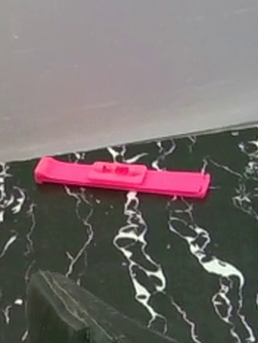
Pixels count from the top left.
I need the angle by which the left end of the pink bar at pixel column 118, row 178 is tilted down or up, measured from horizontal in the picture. 6 deg up
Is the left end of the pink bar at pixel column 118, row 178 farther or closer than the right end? Farther
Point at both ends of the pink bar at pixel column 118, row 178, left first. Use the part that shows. column 34, row 169 and column 210, row 187
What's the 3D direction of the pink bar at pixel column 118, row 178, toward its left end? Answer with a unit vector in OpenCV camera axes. x=-0.97, y=-0.11, z=0.22
